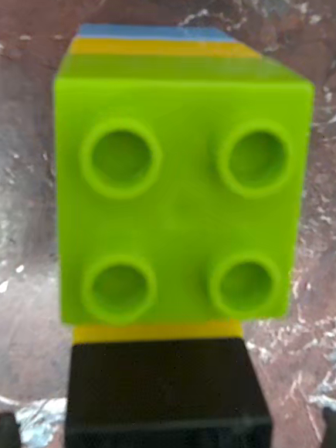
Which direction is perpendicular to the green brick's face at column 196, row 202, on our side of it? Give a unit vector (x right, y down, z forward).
[0.11, 0.41, -0.91]

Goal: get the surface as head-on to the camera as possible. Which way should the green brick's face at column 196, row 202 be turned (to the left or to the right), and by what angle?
turn it 10 degrees left

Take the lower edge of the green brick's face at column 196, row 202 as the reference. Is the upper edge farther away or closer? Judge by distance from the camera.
closer

